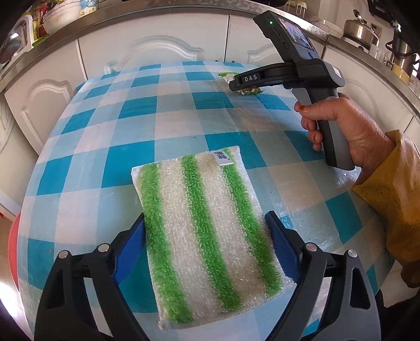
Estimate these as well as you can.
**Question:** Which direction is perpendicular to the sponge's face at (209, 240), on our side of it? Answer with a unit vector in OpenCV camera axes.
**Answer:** x=0.10, y=-0.55, z=-0.83

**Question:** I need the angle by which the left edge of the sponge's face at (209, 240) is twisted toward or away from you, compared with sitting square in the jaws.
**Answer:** 4° toward me

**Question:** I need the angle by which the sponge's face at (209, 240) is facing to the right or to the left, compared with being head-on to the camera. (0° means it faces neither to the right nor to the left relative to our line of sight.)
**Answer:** 6° to the right

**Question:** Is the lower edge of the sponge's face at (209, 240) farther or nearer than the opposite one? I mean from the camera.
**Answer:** nearer

